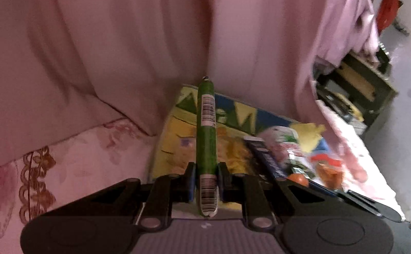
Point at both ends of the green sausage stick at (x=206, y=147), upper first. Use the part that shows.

(x=206, y=77) and (x=207, y=216)

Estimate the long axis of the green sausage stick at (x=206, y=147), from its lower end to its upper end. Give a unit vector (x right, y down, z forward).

(0.00, -0.82, 0.57)

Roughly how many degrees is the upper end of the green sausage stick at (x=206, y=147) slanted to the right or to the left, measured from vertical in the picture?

0 degrees.

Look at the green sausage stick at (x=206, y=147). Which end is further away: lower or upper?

The upper end.

